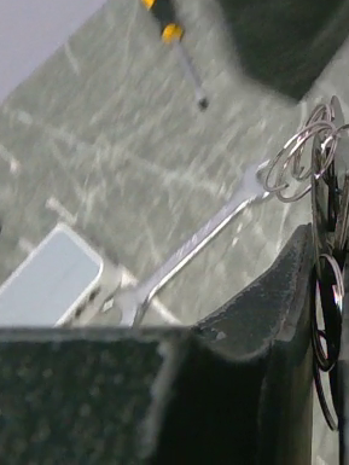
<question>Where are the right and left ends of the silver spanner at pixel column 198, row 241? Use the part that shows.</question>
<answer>column 272, row 169 and column 115, row 320</answer>
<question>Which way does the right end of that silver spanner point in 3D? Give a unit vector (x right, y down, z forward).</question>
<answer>(0.70, -0.70, -0.14)</answer>
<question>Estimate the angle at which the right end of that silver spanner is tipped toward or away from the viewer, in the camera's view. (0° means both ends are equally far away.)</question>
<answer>toward the viewer by 7 degrees</answer>
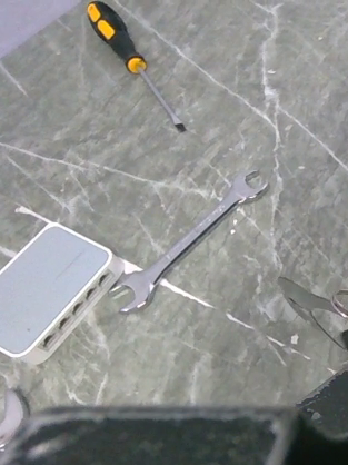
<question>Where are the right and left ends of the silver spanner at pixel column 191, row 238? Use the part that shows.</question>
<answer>column 259, row 174 and column 116, row 309</answer>
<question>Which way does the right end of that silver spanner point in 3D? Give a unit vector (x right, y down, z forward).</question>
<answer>(0.69, -0.70, 0.17)</answer>
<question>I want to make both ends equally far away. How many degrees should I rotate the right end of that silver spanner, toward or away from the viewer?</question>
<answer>turn it toward the viewer by 11 degrees</answer>
